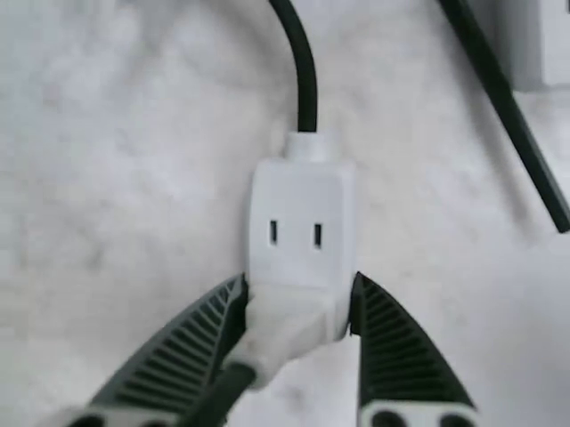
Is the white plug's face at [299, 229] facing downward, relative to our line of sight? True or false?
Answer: True
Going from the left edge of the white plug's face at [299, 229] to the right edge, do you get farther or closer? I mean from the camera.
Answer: Closer
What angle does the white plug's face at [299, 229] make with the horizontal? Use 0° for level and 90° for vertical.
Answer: 16 deg
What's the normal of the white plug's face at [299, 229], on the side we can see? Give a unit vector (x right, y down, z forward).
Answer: [-0.29, 0.13, -0.95]
